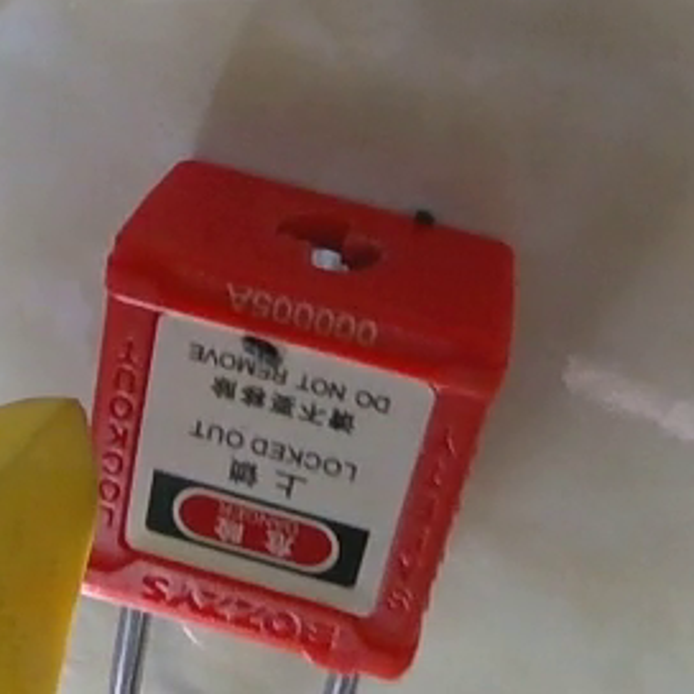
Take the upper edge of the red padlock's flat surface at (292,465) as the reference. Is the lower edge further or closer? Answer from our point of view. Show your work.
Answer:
Normal (right, down, forward): [-0.17, 0.54, -0.83]
Result: further
